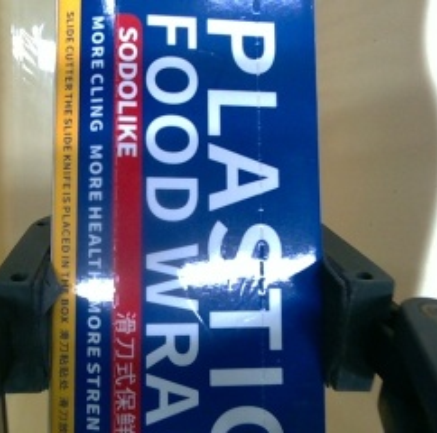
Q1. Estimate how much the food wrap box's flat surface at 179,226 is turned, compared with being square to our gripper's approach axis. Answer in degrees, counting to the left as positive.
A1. -4

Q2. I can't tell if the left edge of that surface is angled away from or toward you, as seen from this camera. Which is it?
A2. toward me

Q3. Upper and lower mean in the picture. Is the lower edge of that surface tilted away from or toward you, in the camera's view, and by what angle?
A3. 0 degrees

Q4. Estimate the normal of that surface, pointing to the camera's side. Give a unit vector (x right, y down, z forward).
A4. x=0.27, y=-0.03, z=-0.96

